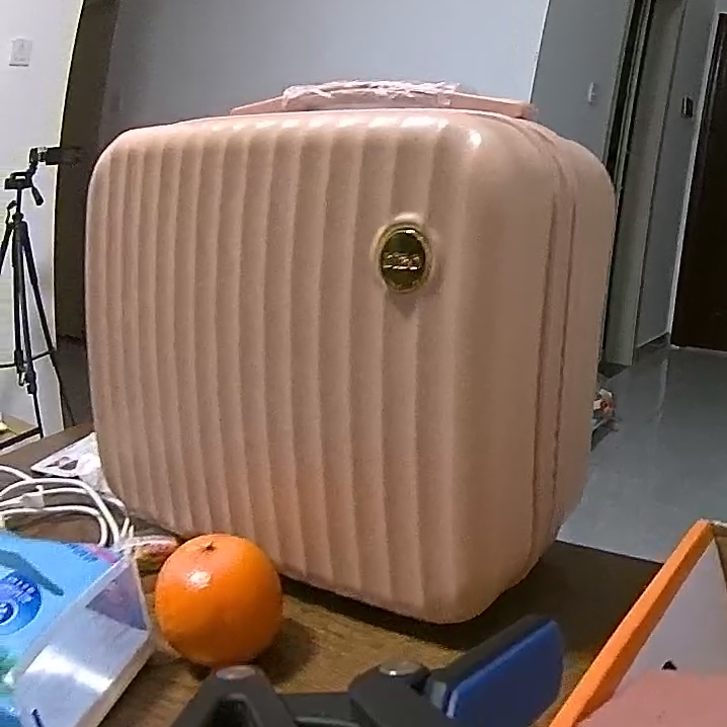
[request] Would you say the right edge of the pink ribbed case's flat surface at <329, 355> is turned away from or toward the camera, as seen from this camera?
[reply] toward the camera
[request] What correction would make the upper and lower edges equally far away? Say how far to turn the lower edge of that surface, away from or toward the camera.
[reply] turn it 13 degrees toward the camera
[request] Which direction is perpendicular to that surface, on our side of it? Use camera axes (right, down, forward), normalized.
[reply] (-0.58, 0.19, -0.79)
